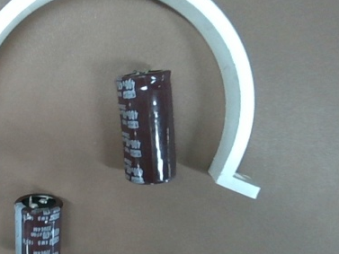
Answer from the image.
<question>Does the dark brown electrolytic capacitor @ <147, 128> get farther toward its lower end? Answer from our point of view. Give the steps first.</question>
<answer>Ends: lower <151, 183>; upper <142, 71>
Axis, upper to lower (right, down, forward): (0.07, 0.98, 0.17)
Result: yes</answer>
